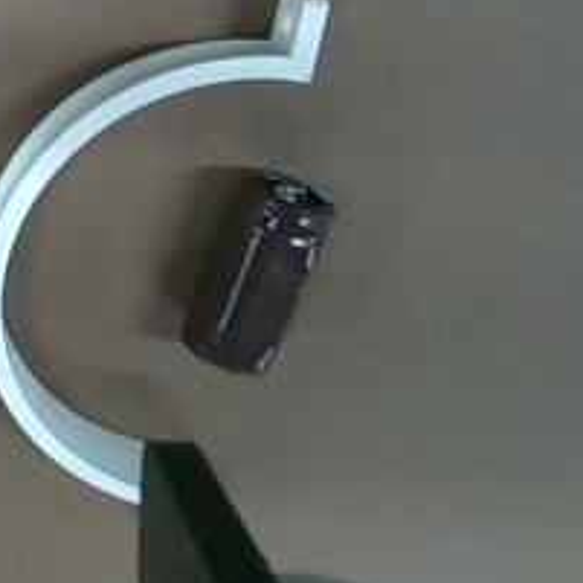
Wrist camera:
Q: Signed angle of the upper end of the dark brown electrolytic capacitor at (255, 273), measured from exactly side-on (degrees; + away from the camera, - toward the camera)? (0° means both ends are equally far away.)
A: -19
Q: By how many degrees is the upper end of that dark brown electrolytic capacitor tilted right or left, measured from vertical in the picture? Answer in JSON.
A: {"direction": "right", "degrees": 23}
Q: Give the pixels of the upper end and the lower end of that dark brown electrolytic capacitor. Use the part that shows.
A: (295, 180) and (215, 366)
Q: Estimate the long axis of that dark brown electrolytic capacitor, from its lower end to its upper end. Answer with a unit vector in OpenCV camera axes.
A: (0.38, -0.86, -0.33)
